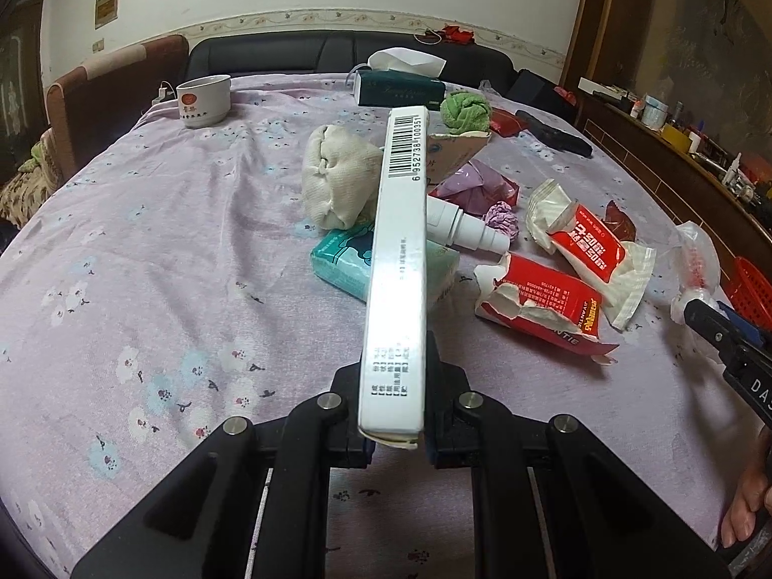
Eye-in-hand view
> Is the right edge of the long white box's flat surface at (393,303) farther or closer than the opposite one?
Closer
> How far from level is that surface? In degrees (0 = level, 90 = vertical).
28°
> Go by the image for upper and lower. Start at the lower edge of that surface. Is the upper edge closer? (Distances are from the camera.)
No
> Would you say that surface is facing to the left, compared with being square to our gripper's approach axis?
Yes
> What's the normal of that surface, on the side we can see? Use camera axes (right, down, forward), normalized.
x=-0.24, y=-0.36, z=-0.90
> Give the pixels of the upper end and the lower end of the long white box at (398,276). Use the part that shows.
(409,105) and (388,447)
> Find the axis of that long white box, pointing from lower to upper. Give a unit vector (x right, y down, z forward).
x=0.07, y=-0.93, z=0.35
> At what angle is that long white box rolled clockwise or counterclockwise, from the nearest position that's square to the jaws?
4° clockwise
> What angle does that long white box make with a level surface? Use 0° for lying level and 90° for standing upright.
21°
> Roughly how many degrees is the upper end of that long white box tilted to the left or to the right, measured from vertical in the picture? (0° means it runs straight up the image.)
4° to the right
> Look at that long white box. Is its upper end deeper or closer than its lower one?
Deeper
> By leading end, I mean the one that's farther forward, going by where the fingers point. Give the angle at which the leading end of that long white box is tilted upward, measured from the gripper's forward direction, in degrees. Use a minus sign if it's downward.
49
